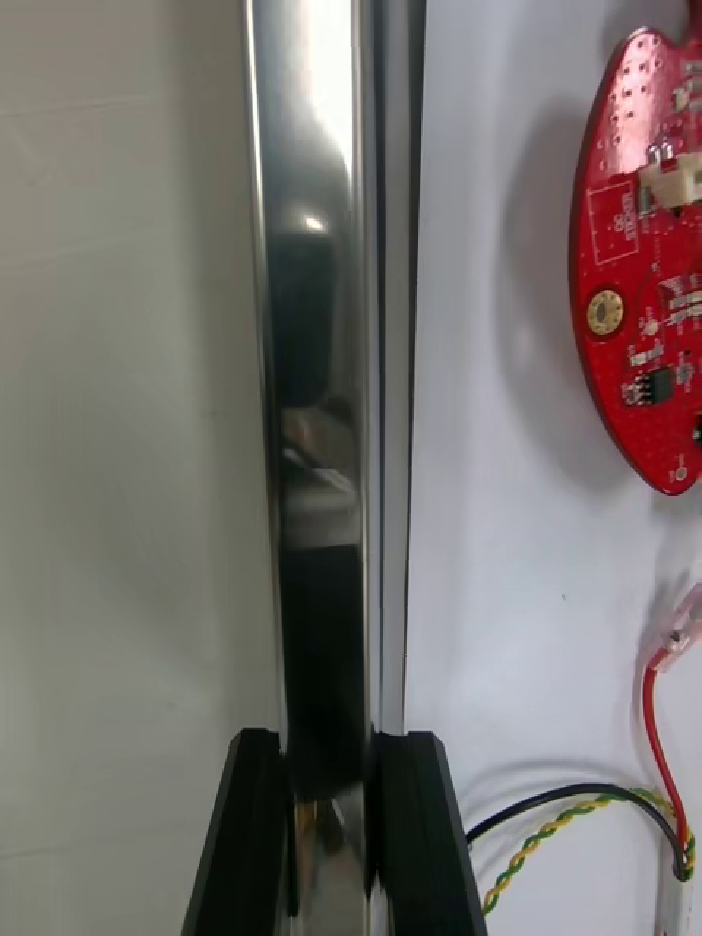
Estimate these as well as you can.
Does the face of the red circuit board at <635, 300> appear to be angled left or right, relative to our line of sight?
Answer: right
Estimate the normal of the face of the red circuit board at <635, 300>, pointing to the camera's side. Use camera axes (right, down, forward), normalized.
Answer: [0.21, 0.30, -0.93]
